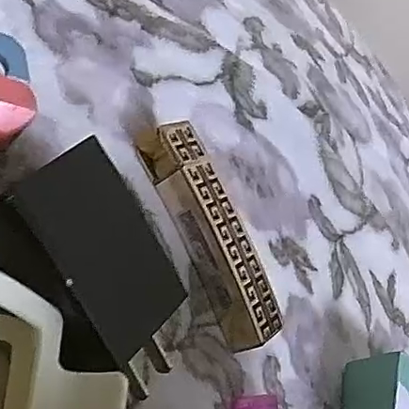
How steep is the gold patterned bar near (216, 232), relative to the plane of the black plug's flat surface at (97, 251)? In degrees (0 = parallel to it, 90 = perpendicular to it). 6°
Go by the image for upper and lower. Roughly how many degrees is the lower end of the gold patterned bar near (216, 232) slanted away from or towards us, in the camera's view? 0°
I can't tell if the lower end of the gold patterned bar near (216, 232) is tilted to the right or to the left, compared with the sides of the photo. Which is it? right
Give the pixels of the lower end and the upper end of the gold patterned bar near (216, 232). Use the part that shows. (265, 345) and (157, 125)
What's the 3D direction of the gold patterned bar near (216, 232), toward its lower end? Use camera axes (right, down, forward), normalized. (0.47, 0.88, -0.05)
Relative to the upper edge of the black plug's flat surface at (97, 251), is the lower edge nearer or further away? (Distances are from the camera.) nearer
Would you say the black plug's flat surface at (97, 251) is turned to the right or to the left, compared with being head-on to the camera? right
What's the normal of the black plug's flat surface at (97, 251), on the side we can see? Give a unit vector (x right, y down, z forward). (0.75, -0.31, -0.58)
